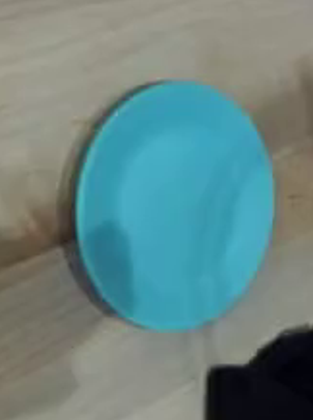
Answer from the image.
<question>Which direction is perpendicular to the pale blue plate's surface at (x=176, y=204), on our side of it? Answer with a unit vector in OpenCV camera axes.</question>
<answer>x=0.57, y=0.08, z=-0.82</answer>
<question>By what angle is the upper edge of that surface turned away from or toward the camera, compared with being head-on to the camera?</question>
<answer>toward by 5°</answer>
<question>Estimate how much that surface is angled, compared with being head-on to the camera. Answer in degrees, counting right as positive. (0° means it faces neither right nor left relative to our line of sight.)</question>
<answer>37</answer>
